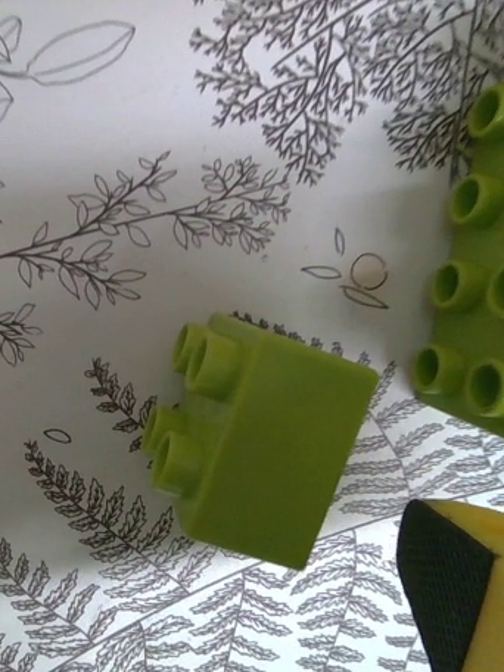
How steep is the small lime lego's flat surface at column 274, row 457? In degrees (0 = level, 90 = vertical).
2°.
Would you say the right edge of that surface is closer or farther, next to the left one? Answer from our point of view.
Farther.
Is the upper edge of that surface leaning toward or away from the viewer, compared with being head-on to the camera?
Toward the viewer.
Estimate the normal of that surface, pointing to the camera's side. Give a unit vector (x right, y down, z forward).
[0.25, 0.14, -0.96]
